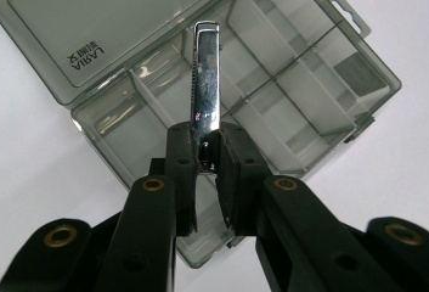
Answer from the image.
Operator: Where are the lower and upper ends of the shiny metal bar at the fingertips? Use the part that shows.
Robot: (205,172) and (206,21)
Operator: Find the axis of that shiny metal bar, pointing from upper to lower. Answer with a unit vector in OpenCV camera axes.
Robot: (-0.01, 1.00, 0.01)
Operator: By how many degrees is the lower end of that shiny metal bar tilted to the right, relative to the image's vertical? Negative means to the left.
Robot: 0
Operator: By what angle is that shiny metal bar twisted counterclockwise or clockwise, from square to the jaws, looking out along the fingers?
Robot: 0°
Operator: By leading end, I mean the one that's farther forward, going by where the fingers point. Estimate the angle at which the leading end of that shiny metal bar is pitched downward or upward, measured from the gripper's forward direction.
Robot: 73° up
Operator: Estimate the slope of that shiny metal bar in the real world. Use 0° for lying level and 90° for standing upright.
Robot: 7°
